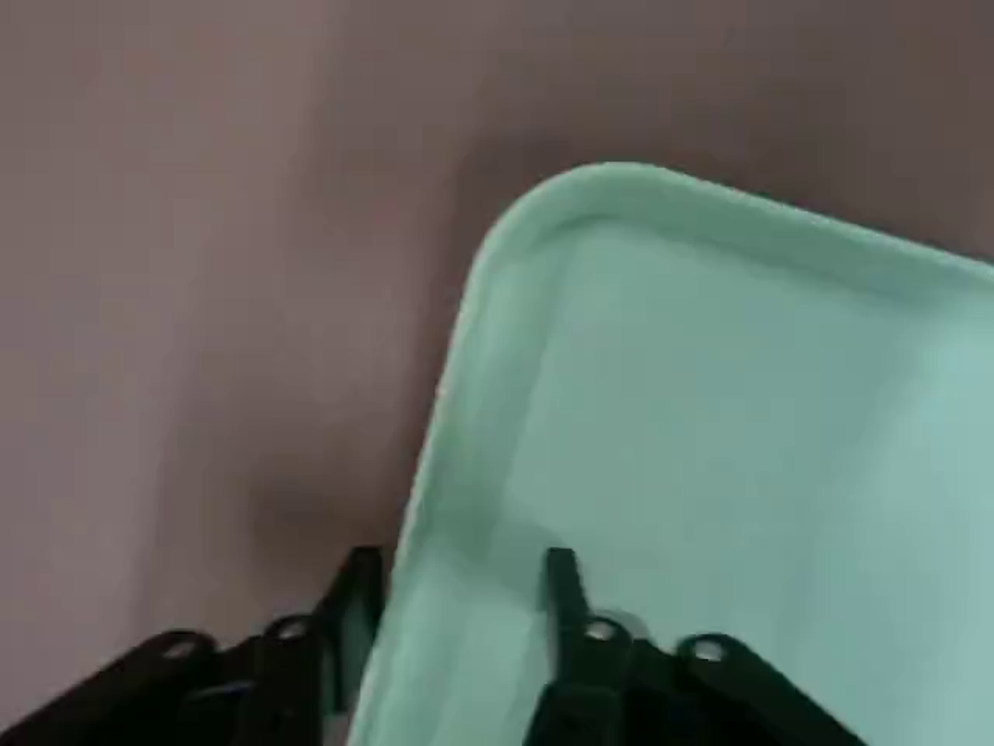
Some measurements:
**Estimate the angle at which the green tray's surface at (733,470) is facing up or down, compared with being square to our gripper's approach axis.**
0 deg

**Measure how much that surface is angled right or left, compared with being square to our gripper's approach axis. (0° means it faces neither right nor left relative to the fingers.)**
2 deg right

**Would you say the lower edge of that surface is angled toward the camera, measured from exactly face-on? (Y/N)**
N

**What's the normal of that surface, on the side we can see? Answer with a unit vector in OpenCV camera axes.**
x=0.01, y=0.12, z=-0.99

